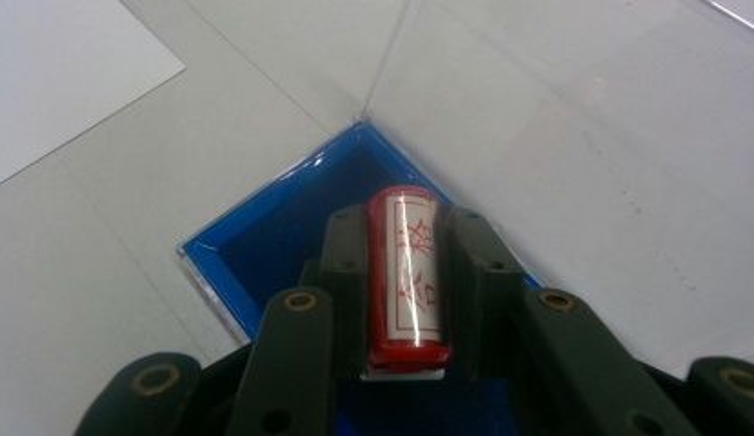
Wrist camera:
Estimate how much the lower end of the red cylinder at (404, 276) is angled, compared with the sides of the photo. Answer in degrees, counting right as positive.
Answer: 3
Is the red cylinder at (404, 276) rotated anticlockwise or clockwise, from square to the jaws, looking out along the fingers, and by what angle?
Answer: 1 deg anticlockwise
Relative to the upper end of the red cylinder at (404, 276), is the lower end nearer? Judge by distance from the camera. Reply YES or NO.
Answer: YES
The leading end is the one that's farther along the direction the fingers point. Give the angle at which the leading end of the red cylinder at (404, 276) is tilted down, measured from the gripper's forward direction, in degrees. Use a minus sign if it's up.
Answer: -46
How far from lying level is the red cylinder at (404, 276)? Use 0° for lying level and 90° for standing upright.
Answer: 3 deg
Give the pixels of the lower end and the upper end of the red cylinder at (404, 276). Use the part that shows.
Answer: (409, 371) and (399, 186)
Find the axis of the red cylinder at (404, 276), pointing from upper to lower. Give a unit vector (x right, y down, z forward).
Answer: [0.02, 0.90, -0.43]
